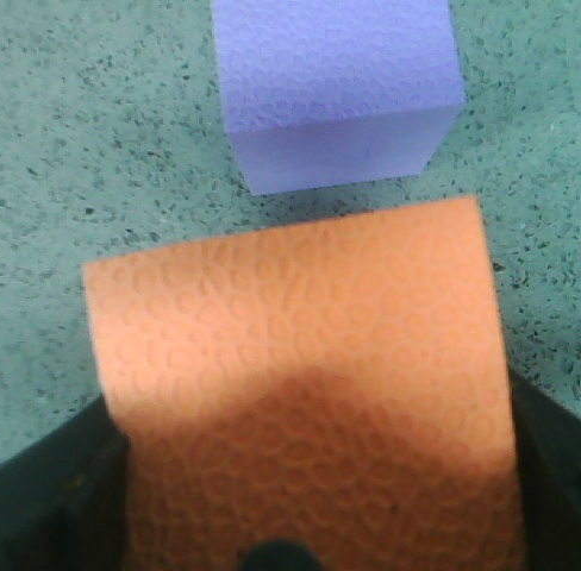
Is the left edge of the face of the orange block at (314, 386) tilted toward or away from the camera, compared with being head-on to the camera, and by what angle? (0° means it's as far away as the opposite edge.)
0°
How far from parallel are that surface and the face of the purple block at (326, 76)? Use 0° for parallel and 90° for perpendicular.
5°
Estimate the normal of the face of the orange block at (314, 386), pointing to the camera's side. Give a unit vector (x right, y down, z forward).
[-0.04, -0.04, -1.00]
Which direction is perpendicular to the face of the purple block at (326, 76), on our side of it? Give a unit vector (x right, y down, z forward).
[-0.06, -0.11, -0.99]
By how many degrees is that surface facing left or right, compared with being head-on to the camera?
0°
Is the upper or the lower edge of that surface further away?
upper
